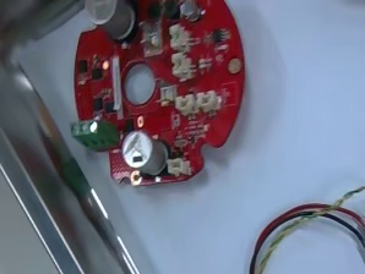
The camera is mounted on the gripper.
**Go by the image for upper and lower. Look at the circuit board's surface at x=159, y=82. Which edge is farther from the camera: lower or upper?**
The upper edge.

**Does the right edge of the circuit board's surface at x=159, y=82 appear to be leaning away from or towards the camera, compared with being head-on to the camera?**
Towards the camera.

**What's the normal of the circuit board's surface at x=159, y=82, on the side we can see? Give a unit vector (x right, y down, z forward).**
x=-0.48, y=-0.24, z=-0.84

